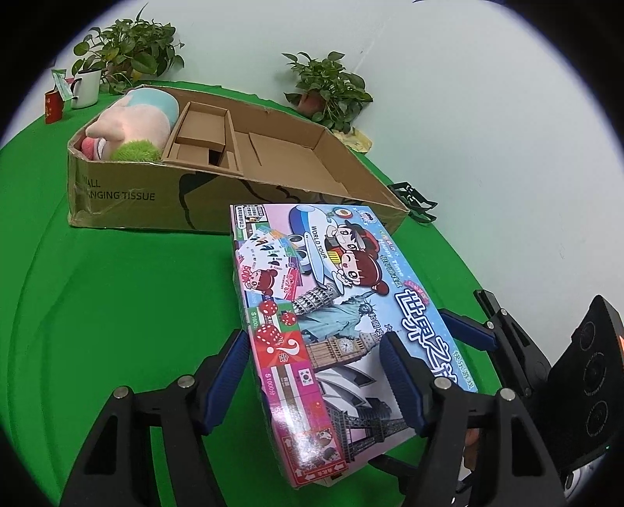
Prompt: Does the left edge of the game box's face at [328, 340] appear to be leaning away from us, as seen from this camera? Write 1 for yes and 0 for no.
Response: 0

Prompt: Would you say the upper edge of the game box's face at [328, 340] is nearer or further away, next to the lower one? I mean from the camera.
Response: Further away

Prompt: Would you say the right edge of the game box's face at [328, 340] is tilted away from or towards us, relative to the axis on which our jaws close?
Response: Away

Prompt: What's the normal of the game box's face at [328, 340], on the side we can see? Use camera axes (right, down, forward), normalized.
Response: [0.24, -0.67, -0.71]

